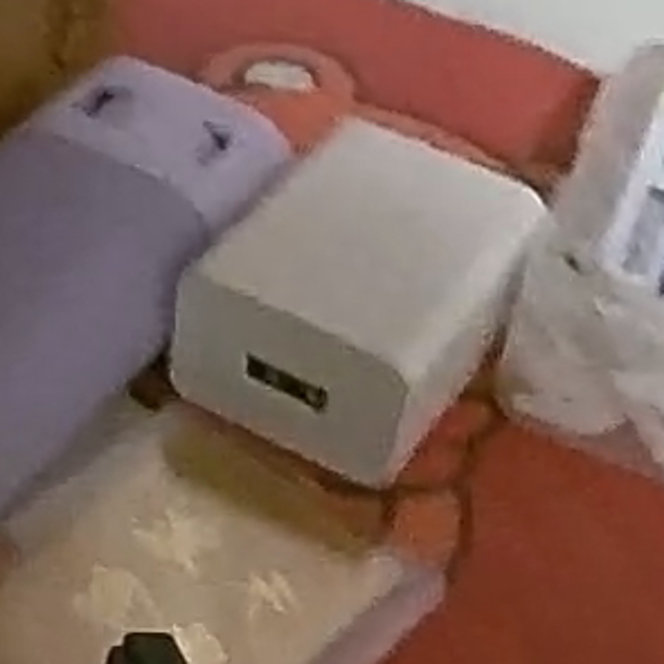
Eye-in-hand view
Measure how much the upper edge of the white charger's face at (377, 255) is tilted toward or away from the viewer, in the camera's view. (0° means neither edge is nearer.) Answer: Away by 50°
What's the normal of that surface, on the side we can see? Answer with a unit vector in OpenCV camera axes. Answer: (0.16, -0.72, -0.67)
